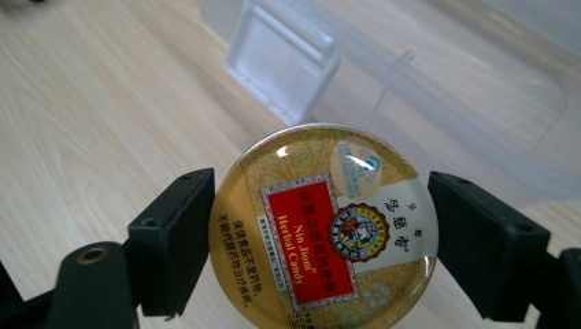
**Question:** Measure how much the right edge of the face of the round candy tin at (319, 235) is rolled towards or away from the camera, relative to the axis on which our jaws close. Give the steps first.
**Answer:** Normal (right, down, forward): (-0.02, -0.03, -1.00)
Line between the fingertips: (1.00, 0.01, 0.01)
Result: 1° towards.

